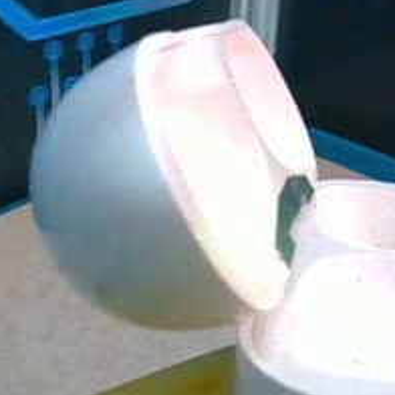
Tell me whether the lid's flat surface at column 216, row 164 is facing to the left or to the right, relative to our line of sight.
To the right
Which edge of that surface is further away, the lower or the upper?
The upper edge
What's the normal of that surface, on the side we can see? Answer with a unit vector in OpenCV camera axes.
[0.72, -0.46, -0.53]
